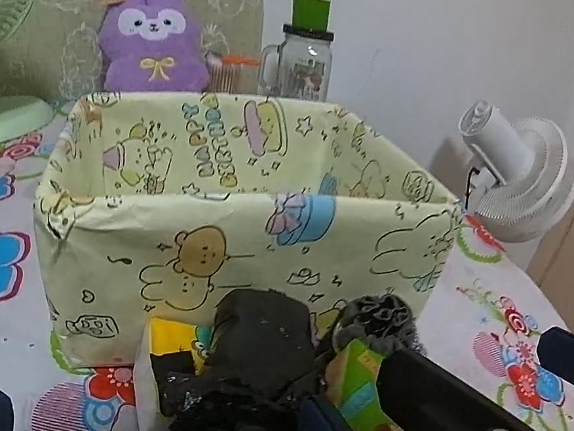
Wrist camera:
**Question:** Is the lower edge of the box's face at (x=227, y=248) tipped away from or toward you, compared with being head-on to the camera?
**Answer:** Away from me

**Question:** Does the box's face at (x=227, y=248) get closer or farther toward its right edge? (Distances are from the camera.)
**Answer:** Farther

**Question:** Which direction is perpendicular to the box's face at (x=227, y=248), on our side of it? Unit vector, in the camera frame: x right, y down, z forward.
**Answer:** [0.33, 0.55, -0.77]

